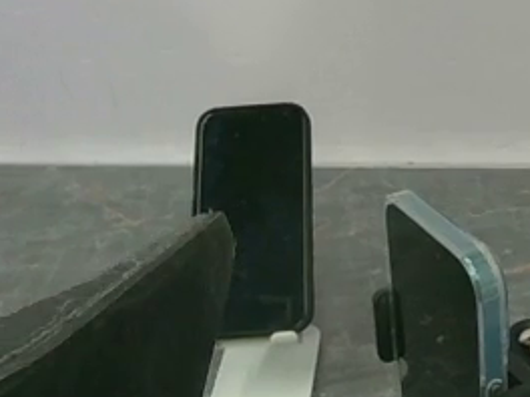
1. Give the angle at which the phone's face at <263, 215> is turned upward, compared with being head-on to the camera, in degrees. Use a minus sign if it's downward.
13
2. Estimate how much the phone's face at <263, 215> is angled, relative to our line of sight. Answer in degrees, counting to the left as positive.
15
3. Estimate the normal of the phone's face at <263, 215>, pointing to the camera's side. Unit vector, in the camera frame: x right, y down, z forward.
(-0.26, -0.24, -0.94)
